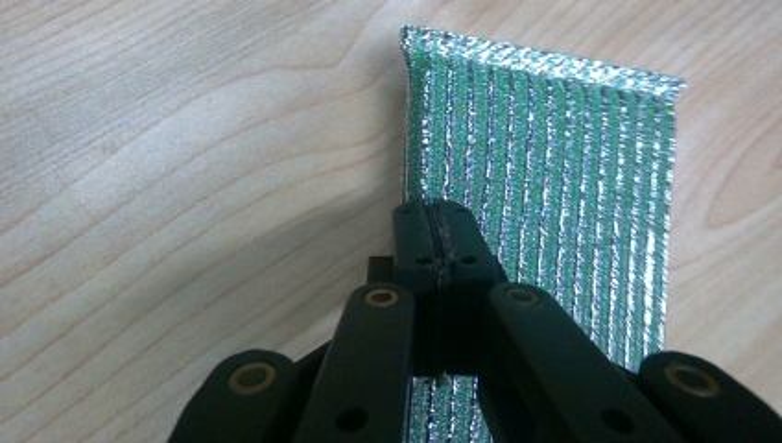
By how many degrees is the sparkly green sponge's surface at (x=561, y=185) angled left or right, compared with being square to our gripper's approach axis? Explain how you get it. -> Normal (right, down, forward): [0.11, 0.01, -0.99]
Fingers: [0.00, -0.30, 0.95]
Result: right by 7 degrees
